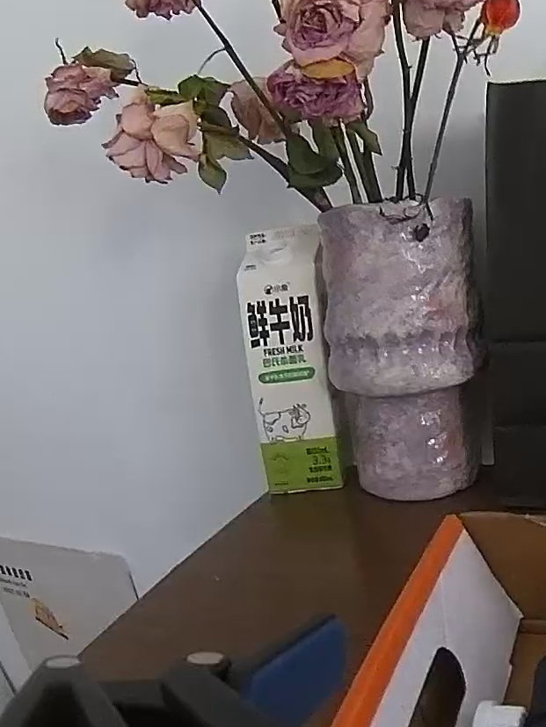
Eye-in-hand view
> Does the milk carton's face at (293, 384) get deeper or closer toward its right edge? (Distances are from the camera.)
Closer
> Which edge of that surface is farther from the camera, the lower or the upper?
Lower
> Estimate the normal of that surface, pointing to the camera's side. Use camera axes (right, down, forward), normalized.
[-0.30, 0.17, -0.94]
